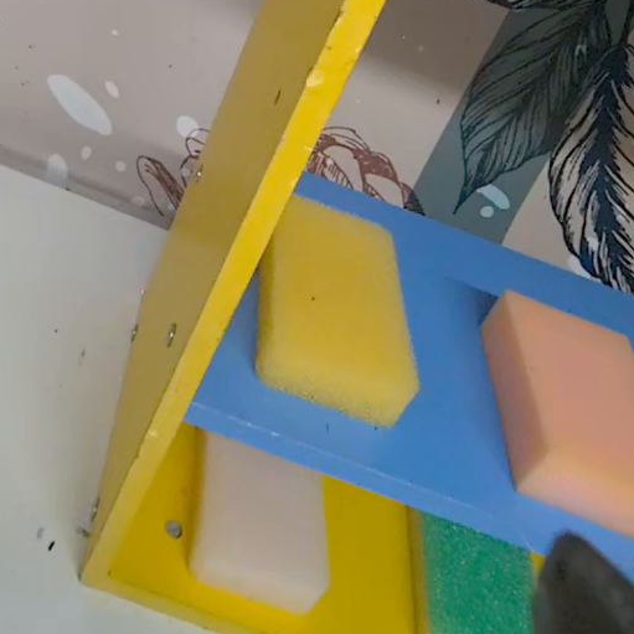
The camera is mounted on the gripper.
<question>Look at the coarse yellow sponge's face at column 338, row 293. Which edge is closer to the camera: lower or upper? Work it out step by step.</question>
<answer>Normal (right, down, forward): (0.38, -0.67, -0.64)
Result: The lower edge.</answer>
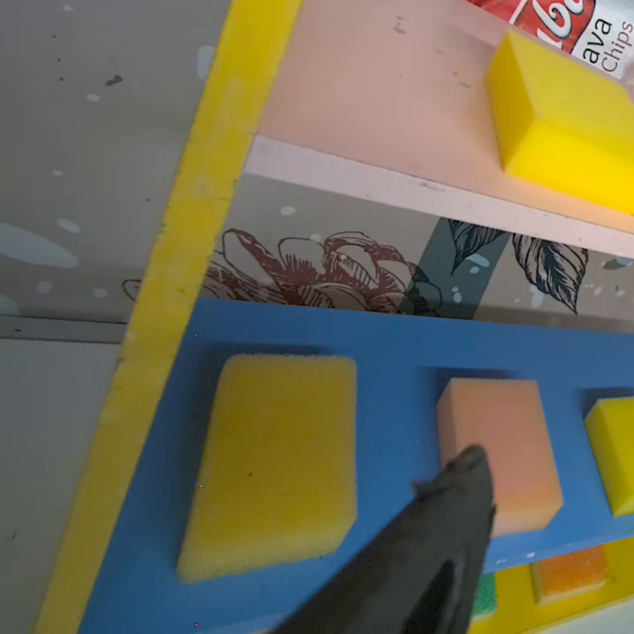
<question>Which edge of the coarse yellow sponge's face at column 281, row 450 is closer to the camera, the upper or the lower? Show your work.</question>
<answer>Normal (right, down, forward): (0.20, -0.64, -0.74)
Result: The lower edge.</answer>
